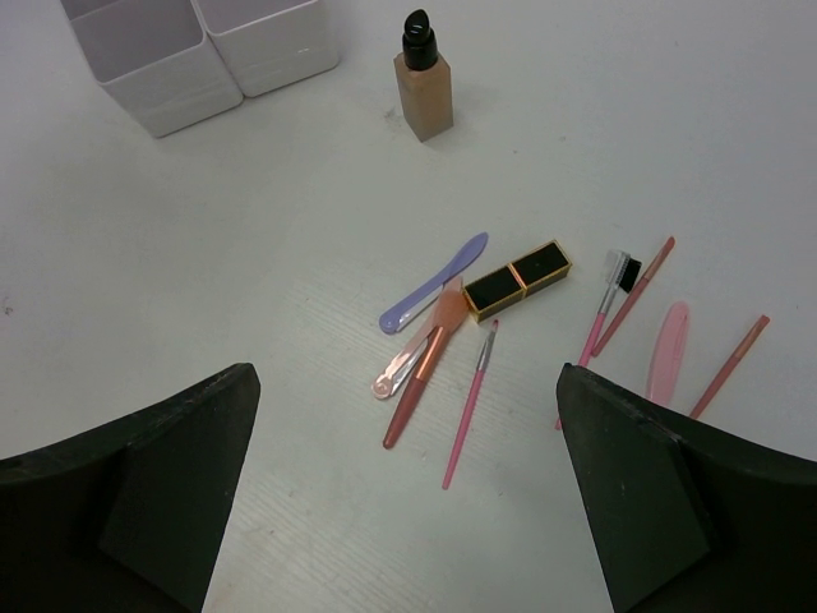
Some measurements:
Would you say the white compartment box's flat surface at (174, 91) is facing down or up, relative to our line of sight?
Down
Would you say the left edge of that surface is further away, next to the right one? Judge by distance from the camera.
No
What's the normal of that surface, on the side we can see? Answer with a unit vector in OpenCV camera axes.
(0.35, 0.88, -0.31)
